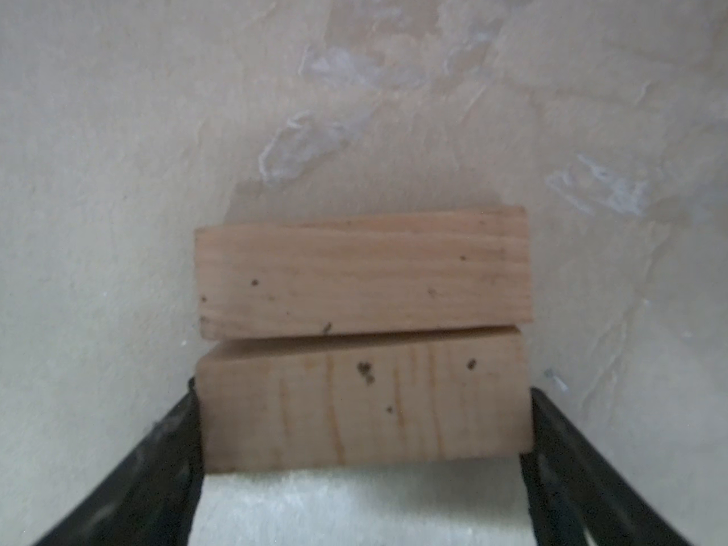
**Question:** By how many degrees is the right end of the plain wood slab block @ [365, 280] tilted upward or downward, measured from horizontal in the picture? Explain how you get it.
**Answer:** Ends: right [534, 274]; left [195, 286]
Result: Up by 2°

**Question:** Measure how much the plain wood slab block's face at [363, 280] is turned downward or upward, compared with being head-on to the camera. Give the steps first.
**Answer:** Normal (right, down, forward): x=-0.06, y=0.17, z=-0.98
Result: Down by 11°

